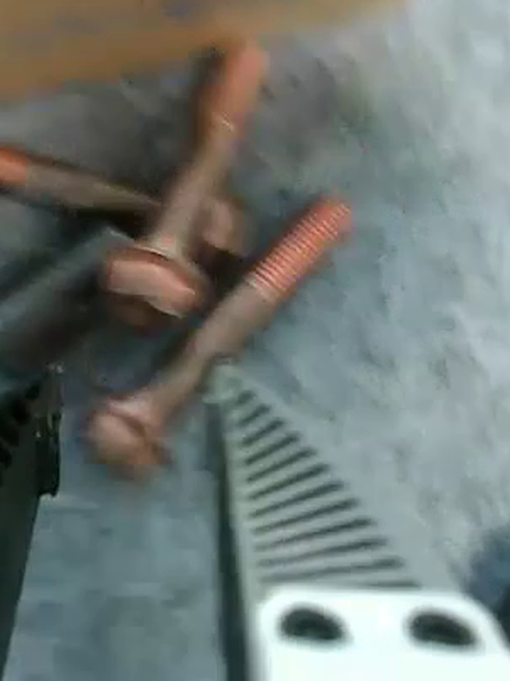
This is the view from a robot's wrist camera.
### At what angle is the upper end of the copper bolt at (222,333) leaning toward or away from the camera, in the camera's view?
25 deg away from the camera

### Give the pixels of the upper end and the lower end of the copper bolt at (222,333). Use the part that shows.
(345,203) and (102,461)

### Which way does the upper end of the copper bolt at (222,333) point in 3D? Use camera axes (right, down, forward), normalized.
[0.61, -0.68, 0.41]

